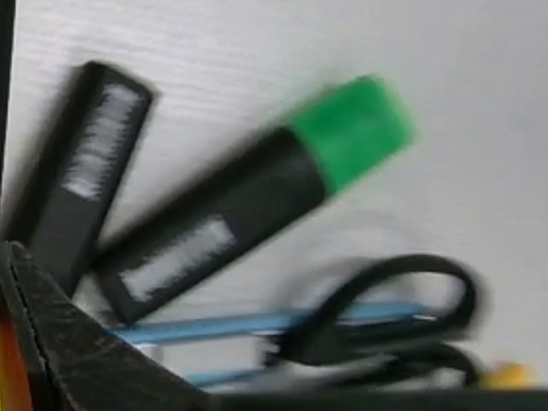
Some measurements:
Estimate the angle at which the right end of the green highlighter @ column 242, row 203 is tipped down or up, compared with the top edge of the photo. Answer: up by 35 degrees
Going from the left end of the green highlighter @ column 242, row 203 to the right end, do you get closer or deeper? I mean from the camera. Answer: deeper
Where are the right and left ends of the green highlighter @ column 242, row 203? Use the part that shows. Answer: column 396, row 96 and column 103, row 298
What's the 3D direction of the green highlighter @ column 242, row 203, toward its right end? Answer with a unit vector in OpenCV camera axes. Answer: [0.74, -0.55, 0.38]
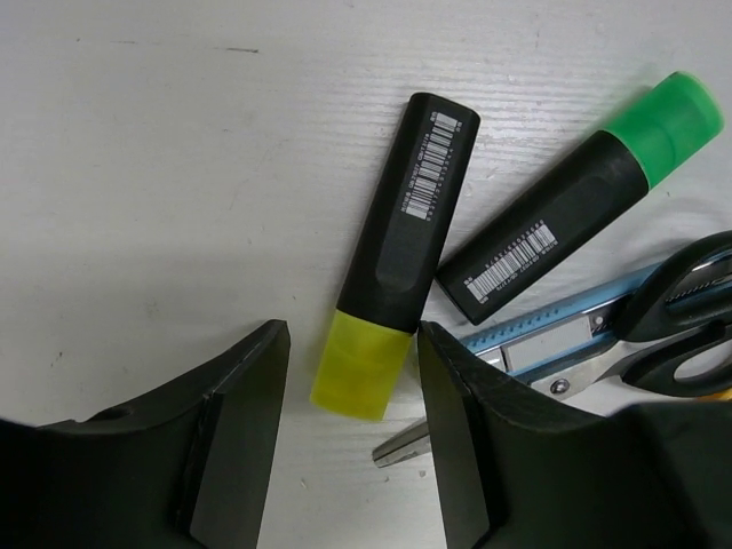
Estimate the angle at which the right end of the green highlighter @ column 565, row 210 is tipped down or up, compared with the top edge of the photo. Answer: up by 39 degrees
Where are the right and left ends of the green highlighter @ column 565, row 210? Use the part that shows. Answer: column 710, row 91 and column 453, row 301
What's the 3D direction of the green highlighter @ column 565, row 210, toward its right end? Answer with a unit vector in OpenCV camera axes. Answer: [0.77, -0.64, -0.05]
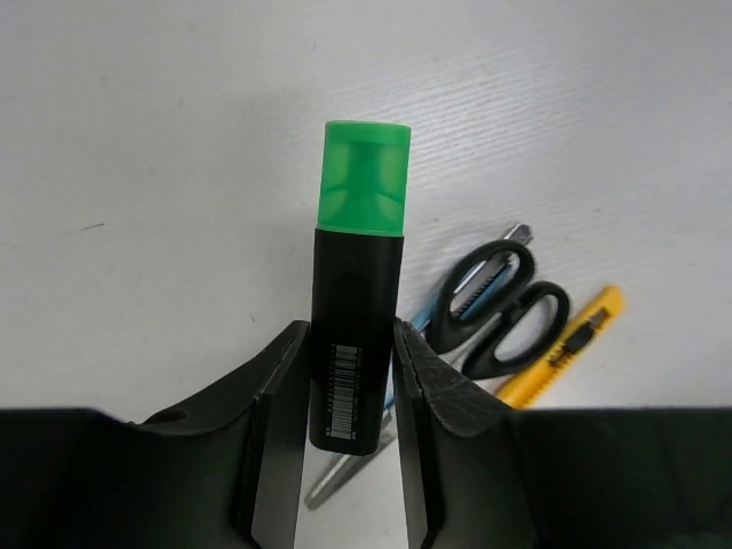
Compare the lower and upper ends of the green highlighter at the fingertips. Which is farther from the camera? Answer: the lower end
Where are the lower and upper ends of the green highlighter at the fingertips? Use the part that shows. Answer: column 345, row 454 and column 367, row 121
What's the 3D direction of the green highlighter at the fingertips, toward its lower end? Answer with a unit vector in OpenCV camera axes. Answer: [-0.07, 0.98, 0.17]
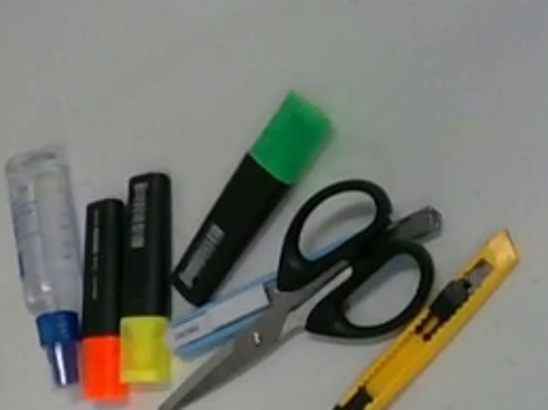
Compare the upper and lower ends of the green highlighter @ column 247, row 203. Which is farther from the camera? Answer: the lower end
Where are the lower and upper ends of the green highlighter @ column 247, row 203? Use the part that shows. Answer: column 181, row 295 and column 316, row 106
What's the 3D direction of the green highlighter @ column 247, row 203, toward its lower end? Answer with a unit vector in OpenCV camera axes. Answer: [-0.57, 0.79, 0.23]
